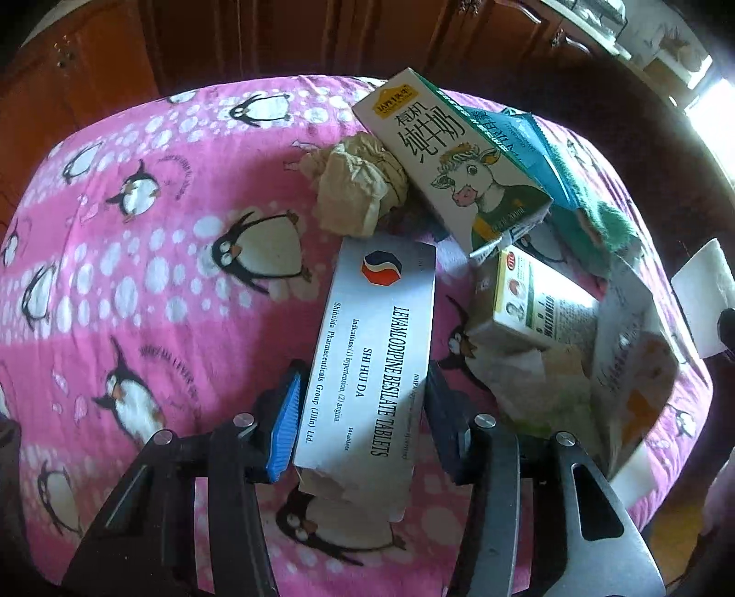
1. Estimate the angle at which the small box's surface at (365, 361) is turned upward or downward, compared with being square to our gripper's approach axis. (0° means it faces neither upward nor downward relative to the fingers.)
upward by 41 deg
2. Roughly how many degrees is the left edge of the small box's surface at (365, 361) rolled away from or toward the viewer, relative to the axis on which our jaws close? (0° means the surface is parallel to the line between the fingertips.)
toward the viewer by 3 deg
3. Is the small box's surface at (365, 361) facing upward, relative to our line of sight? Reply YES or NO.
YES
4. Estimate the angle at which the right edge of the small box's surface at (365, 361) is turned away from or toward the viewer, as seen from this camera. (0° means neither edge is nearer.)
away from the viewer by 5 deg
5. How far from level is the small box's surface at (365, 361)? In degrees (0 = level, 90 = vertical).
8 deg
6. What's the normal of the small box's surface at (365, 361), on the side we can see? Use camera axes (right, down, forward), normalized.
x=0.09, y=-0.44, z=-0.89
